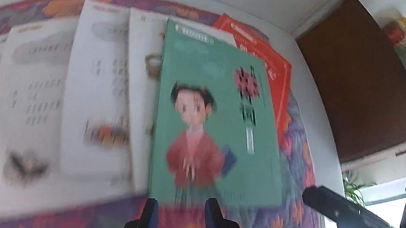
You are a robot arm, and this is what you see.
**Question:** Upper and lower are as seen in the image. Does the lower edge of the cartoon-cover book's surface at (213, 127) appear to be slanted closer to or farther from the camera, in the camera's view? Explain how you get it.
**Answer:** Normal (right, down, forward): [0.50, -0.37, -0.78]
Result: Closer to the camera

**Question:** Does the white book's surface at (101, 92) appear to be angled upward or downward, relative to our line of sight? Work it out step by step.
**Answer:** Normal (right, down, forward): [0.51, -0.40, -0.77]
Result: Upward

